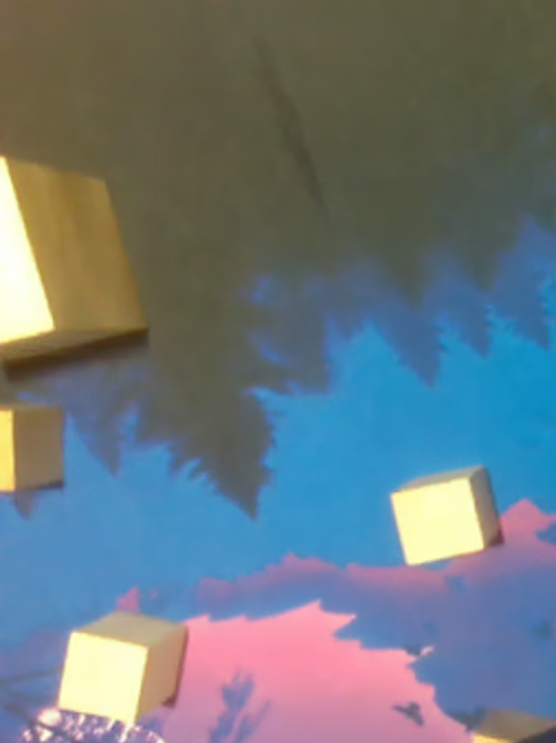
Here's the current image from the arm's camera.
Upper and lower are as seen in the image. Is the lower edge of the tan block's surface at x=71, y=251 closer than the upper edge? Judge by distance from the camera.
yep
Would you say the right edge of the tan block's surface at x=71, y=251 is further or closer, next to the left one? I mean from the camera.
further
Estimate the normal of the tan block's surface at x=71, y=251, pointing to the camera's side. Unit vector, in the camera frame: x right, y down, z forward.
(0.89, -0.24, -0.38)
